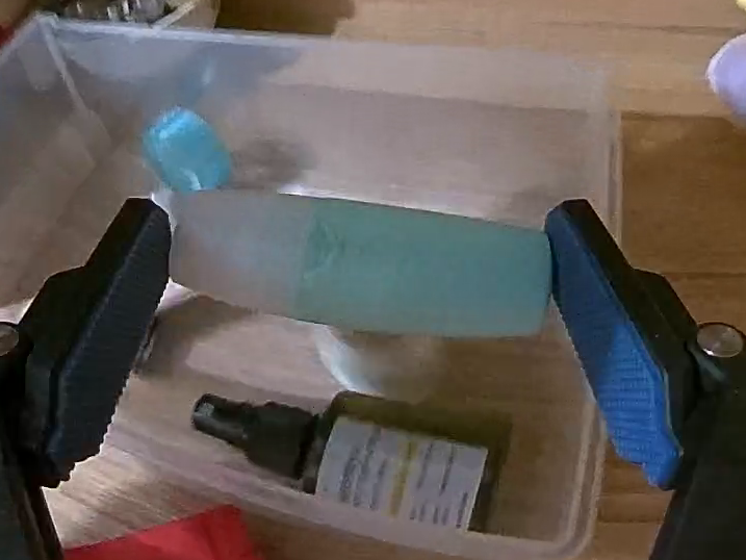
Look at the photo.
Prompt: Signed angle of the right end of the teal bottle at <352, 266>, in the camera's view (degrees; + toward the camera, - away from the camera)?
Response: 4

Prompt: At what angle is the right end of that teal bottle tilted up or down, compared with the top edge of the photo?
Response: Down by 9 degrees

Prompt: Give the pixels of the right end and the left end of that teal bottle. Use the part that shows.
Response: <555, 292> and <151, 226>

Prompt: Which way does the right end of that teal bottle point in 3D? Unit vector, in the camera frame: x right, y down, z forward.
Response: [0.99, 0.16, -0.04]

